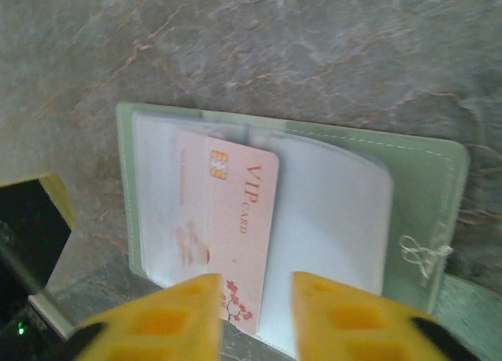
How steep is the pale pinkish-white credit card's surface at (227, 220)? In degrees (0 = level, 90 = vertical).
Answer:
0 deg.
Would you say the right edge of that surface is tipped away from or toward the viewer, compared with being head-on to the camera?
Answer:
Toward.
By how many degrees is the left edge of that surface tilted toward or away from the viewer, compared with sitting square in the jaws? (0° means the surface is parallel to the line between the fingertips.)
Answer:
34 deg away.
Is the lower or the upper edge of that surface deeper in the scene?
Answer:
Lower.
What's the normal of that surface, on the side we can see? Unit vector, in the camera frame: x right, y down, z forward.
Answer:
[-0.57, 0.22, -0.79]
